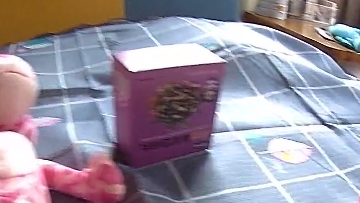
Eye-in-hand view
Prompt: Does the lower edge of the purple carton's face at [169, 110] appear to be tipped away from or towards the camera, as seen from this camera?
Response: Away

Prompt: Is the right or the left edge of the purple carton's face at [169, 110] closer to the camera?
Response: Left

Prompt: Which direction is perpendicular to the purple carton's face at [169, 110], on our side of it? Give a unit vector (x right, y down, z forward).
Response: [0.45, 0.44, -0.78]

